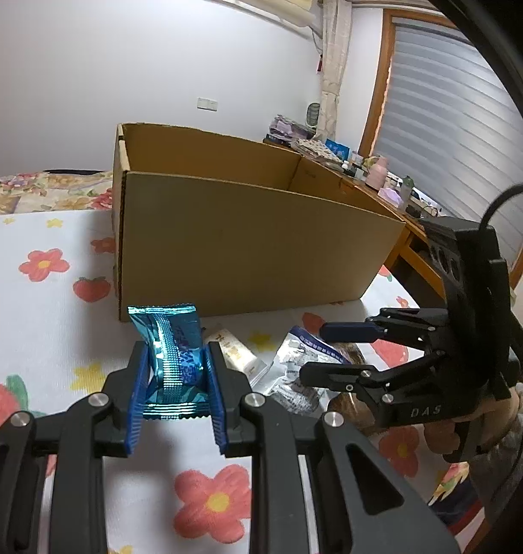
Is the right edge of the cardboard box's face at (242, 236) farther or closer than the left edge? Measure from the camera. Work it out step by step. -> Normal (right, down, forward): (0.42, 0.68, -0.60)
Result: farther
